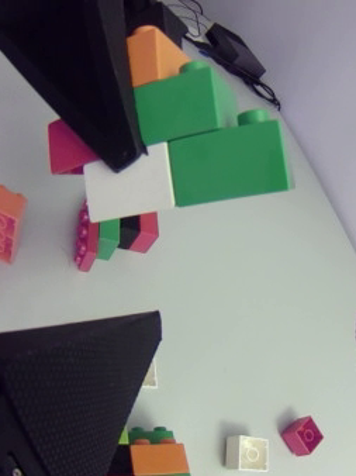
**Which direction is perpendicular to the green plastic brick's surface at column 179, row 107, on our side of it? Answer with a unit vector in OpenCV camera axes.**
[-0.39, 0.18, -0.90]

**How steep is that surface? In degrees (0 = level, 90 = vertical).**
71°

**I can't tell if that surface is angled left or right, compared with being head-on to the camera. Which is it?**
left

